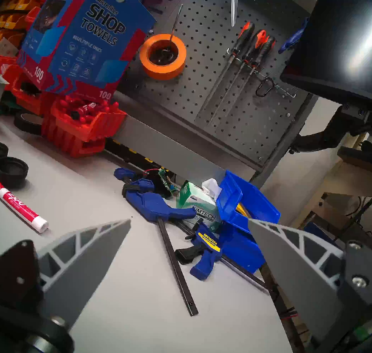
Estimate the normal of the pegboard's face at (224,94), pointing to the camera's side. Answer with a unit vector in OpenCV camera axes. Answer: x=-0.05, y=0.28, z=-0.96
